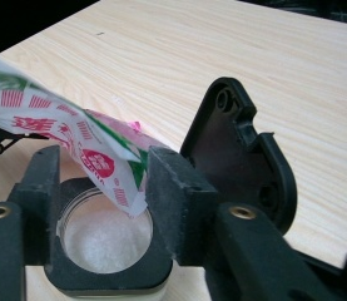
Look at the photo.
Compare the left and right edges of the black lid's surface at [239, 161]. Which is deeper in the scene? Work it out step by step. Normal (right, down, forward): x=-0.96, y=0.00, z=-0.29
Result: left
